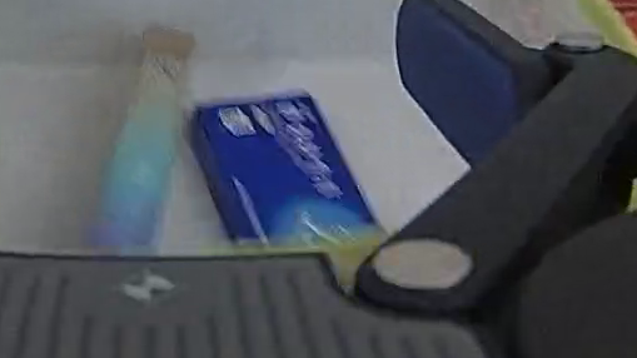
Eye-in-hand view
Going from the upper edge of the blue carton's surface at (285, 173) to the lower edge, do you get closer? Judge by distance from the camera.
Yep
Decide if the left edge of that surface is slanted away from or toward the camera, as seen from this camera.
Toward
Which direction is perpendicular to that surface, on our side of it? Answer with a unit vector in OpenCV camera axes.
(0.31, -0.60, -0.74)
